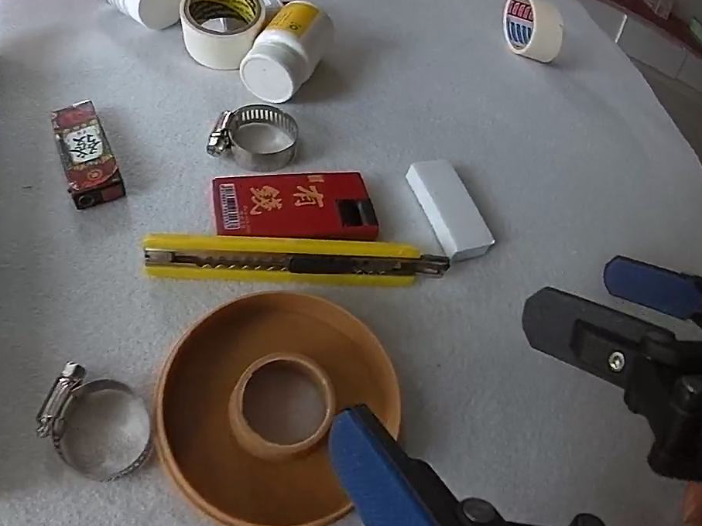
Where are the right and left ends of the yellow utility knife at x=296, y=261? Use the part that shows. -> x=449, y=268 and x=142, y=255
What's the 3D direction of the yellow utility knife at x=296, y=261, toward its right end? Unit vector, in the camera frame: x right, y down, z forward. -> (0.96, 0.04, 0.28)
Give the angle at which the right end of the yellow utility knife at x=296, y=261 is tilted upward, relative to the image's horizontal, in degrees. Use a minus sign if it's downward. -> -3
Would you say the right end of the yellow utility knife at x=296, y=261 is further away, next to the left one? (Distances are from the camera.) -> Yes.
